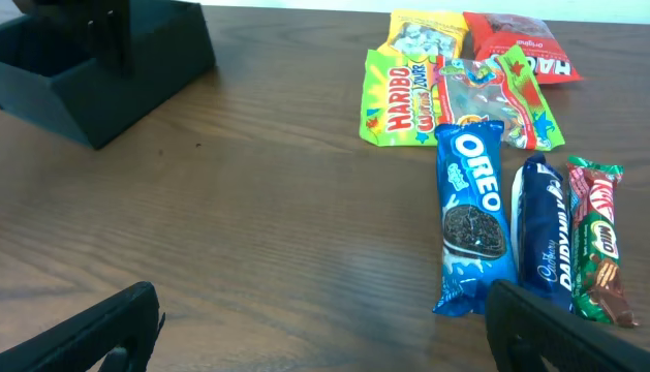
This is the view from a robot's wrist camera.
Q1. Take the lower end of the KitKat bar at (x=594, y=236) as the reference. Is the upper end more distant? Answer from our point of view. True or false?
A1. True

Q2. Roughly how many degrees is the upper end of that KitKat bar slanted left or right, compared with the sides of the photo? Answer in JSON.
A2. {"direction": "left", "degrees": 2}

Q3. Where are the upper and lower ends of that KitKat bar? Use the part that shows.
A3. (x=591, y=154) and (x=598, y=322)

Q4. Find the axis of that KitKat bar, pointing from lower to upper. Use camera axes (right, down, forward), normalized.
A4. x=0.41, y=-0.72, z=0.55

